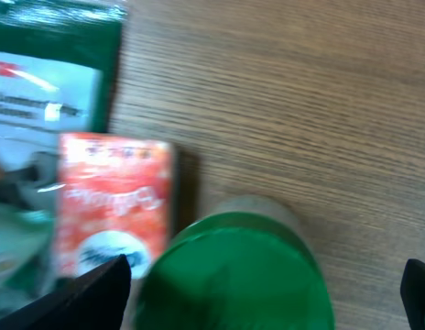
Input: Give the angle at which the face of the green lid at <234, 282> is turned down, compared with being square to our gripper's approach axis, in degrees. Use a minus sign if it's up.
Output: -22
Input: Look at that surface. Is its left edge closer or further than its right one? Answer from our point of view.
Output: further
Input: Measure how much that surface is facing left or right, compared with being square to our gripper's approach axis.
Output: 2° left
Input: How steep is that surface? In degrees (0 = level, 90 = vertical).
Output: 1°
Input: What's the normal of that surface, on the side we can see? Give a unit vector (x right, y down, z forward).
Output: x=-0.21, y=0.04, z=-0.98
